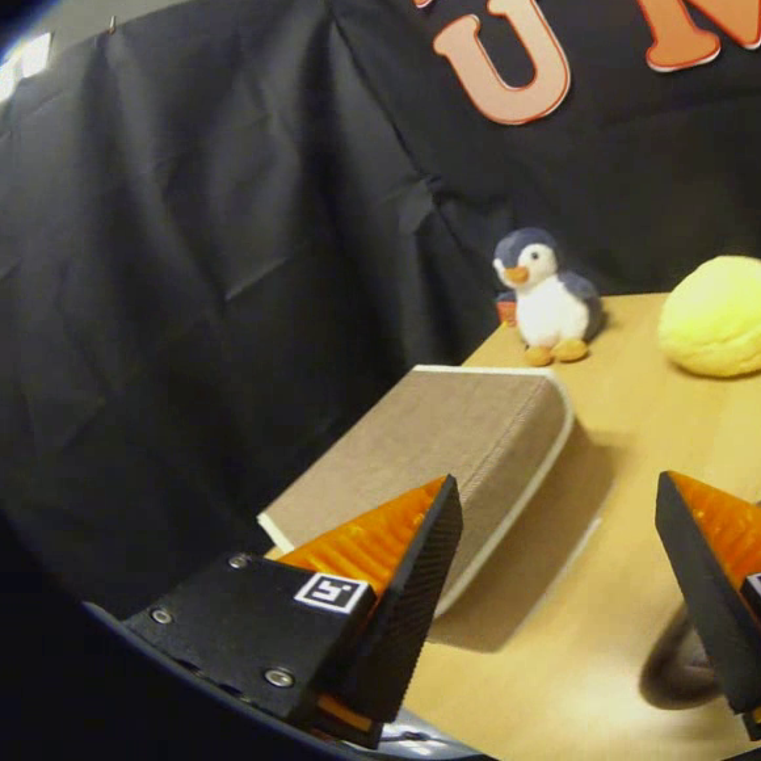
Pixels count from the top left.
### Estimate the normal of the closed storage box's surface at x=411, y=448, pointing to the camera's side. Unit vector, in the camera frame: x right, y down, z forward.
x=-0.54, y=-0.71, z=-0.45

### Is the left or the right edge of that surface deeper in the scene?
the left edge

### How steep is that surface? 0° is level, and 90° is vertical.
3 deg

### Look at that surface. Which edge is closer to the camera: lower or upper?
the lower edge

